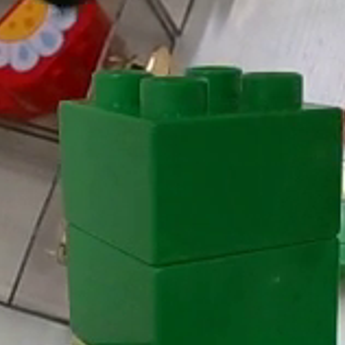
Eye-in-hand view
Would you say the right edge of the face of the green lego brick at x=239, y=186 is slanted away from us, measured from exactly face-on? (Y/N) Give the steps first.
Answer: Normal (right, down, forward): x=0.44, y=0.15, z=-0.88
Result: Y
